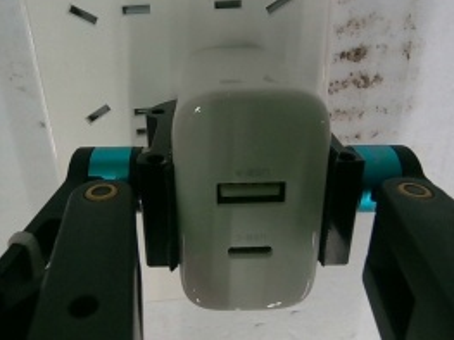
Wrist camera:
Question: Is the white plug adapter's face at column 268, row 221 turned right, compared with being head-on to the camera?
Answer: Yes

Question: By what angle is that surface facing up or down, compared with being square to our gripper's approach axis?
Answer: Down by 1°

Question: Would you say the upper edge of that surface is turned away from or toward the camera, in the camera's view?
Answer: Toward

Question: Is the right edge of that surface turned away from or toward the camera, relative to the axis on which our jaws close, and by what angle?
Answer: Away by 1°

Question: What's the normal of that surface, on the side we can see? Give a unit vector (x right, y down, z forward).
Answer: x=0.10, y=0.42, z=-0.90

